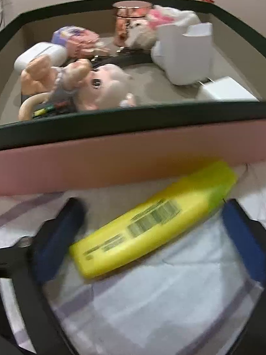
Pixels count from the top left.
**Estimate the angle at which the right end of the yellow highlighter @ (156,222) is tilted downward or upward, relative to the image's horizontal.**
up by 32°

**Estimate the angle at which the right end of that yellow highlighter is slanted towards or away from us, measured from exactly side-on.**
away by 11°

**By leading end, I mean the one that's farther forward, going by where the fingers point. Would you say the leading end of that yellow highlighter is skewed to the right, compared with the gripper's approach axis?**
yes

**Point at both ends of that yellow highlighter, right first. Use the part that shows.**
(232,169) and (77,267)

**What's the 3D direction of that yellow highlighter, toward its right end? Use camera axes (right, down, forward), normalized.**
x=0.86, y=-0.48, z=0.18

